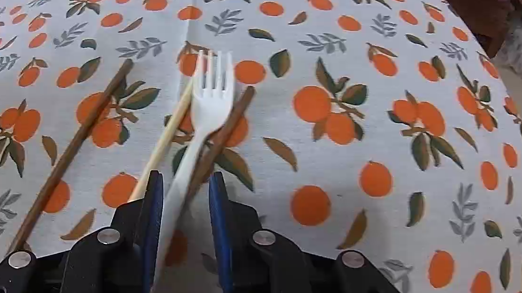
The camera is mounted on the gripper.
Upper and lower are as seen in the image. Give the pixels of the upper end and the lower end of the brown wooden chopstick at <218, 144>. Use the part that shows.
<252, 86> and <184, 201>
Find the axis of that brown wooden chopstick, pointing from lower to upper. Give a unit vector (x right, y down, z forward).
(0.39, -0.78, 0.49)
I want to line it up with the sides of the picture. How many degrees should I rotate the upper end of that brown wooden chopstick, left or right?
turn it 31 degrees left
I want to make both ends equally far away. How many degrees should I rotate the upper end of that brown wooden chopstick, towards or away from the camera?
turn it 27 degrees towards the camera
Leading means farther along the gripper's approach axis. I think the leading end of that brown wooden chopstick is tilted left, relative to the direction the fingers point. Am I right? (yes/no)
no
